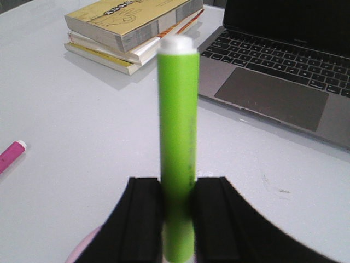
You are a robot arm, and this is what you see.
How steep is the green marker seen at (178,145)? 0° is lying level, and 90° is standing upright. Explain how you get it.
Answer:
Ends: upper (178,35); lower (177,262)
Axis, lower to upper (right, down, forward): [0.00, -0.92, -0.39]
Up: [-0.04, -0.67, -0.74]
Result: 65 degrees
